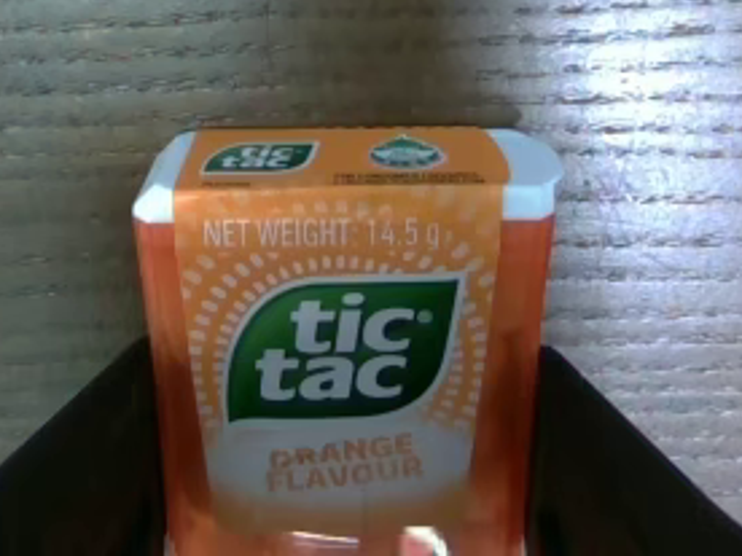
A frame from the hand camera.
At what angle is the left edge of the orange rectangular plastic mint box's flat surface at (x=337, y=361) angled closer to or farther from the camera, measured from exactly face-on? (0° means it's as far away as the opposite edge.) 1 degree closer to the camera.
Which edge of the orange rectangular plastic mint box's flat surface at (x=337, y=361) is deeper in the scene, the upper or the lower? The lower edge.
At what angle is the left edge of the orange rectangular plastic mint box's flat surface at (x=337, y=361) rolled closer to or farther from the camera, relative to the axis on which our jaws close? 4 degrees closer to the camera.
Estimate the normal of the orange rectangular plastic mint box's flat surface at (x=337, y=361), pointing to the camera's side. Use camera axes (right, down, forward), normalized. (0.05, 0.46, -0.89)
